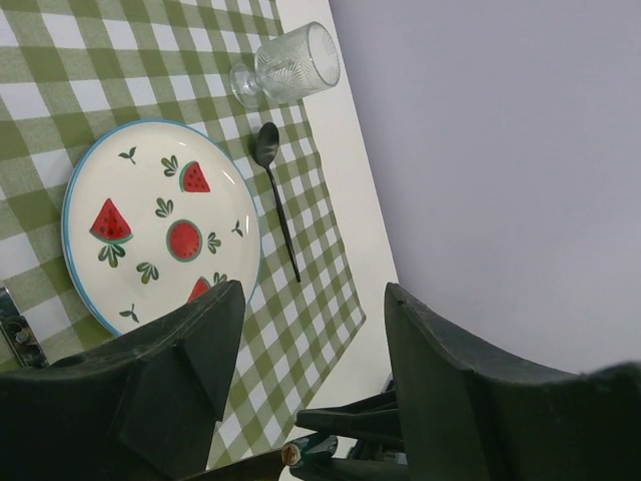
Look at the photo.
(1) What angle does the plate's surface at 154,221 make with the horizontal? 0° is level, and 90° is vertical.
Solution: 1 degree.
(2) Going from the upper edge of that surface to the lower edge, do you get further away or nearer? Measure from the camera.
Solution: Nearer.
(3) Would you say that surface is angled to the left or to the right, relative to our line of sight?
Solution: Right.
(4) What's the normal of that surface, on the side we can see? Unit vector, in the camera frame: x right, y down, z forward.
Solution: [0.85, -0.09, -0.51]
